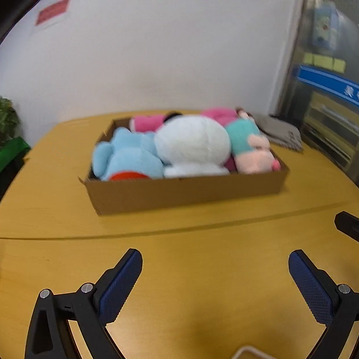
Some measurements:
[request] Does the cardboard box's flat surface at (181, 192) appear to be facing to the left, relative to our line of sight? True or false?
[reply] false
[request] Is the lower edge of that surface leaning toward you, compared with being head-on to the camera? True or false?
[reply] false
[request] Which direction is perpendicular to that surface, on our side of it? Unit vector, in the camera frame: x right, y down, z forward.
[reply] (0.19, 0.65, -0.73)
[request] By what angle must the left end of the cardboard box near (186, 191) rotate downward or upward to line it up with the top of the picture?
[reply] turn it 6 deg upward
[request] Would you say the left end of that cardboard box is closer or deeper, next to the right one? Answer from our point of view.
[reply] closer
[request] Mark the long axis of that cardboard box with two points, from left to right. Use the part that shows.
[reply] (83, 203) and (290, 181)
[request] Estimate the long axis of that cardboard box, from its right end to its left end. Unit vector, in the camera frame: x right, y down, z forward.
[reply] (-0.98, 0.08, -0.19)
